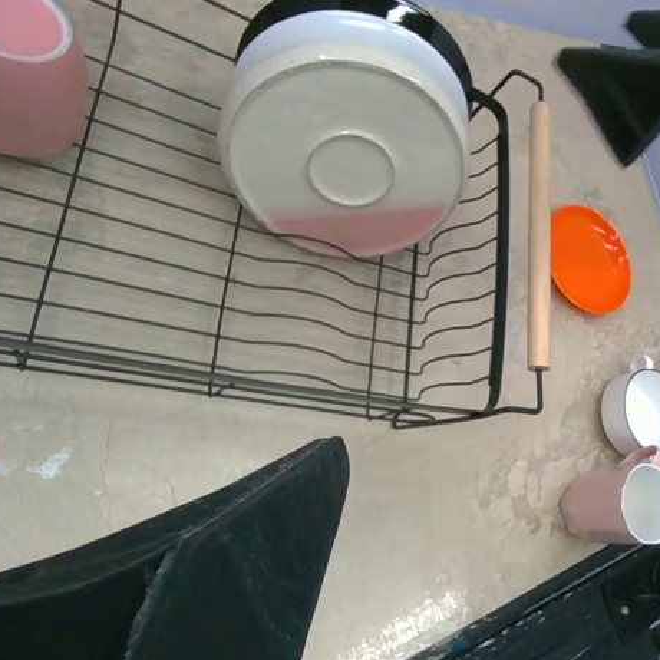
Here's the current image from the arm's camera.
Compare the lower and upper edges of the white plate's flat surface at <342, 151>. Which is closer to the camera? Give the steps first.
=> Normal (right, down, forward): [0.00, 0.74, -0.68]
Result: Upper.
